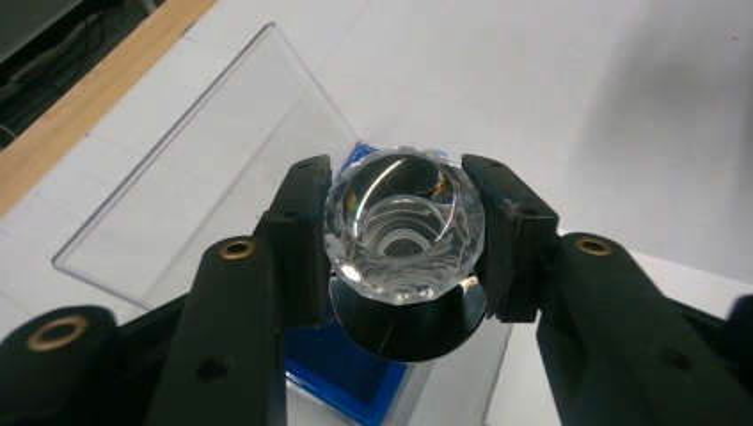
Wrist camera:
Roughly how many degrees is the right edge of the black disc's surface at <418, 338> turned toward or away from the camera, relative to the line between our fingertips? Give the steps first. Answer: Normal (right, down, forward): [-0.05, -0.38, -0.92]
Line between the fingertips: [1.00, 0.00, 0.00]
Result: 3° toward
